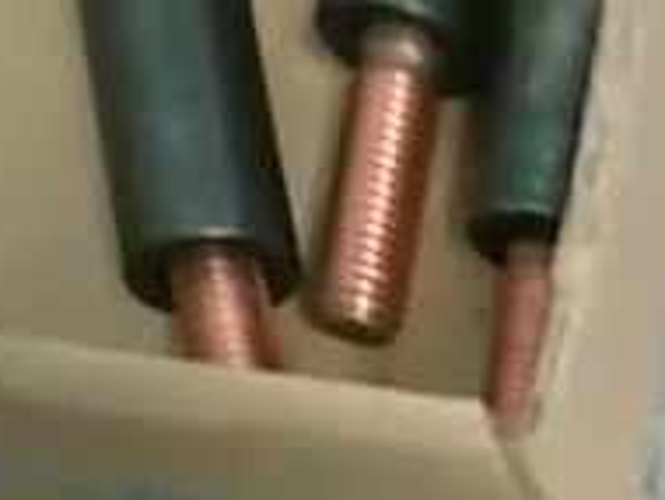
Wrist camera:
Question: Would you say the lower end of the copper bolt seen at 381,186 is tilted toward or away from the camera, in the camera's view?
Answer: Toward

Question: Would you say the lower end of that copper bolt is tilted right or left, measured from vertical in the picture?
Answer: Left

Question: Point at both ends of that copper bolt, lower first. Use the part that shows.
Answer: 352,340 and 411,24

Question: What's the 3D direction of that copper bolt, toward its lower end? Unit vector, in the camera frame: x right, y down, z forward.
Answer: (-0.23, 0.96, -0.18)

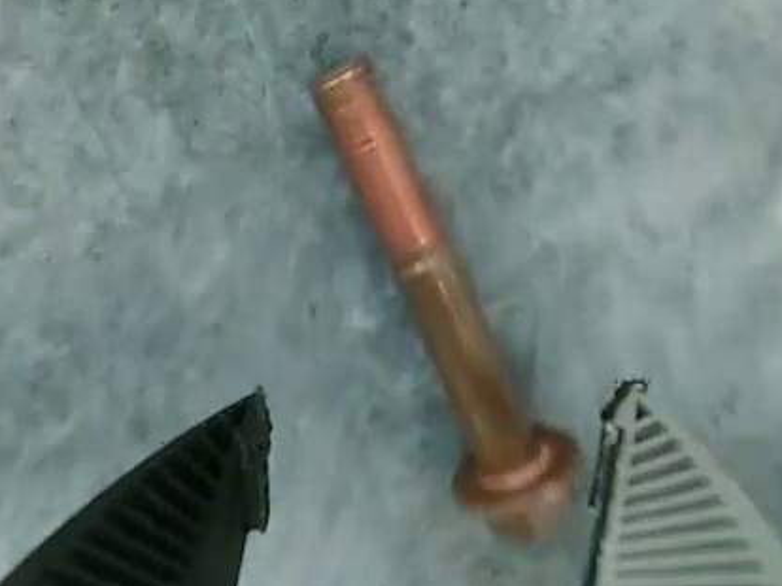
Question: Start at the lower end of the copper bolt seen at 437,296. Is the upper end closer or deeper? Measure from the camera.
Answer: Closer

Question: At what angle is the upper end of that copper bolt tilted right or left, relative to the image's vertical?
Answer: 24 deg left

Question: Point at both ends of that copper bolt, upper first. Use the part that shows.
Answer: 336,67 and 544,533

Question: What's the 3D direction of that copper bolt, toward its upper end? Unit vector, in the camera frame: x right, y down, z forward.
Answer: (-0.40, -0.88, -0.24)

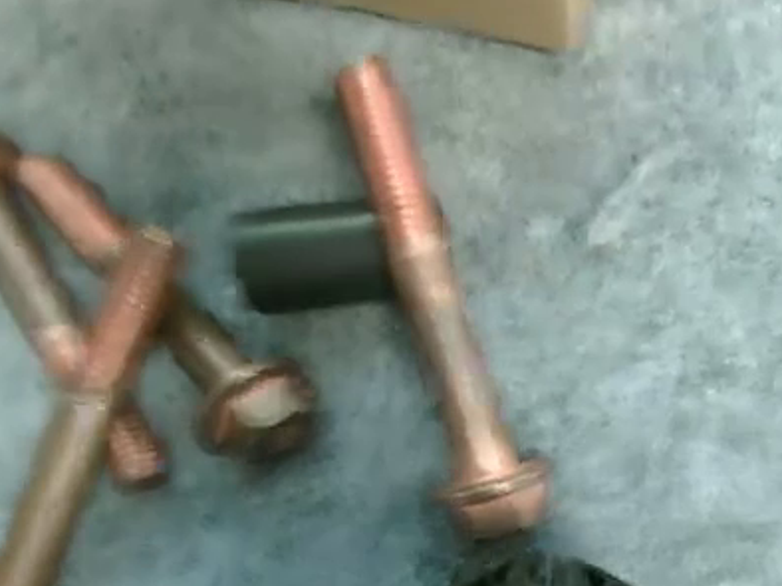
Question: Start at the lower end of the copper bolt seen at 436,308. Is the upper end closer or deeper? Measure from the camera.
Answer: Deeper

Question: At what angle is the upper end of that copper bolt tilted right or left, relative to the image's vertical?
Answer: 17 deg left

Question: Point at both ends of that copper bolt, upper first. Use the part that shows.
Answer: 359,60 and 506,534

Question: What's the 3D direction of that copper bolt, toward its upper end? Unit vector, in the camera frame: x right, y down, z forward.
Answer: (-0.27, -0.94, 0.22)

